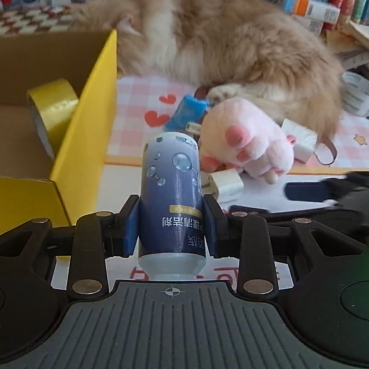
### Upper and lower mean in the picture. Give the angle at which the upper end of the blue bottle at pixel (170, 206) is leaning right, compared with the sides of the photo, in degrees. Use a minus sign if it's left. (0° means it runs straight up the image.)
-1

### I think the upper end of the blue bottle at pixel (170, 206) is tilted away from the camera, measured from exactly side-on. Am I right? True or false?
True.

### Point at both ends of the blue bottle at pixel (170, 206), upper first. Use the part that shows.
(170, 131) and (171, 280)

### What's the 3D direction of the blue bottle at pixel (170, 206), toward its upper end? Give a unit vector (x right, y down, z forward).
(-0.03, -0.90, 0.43)

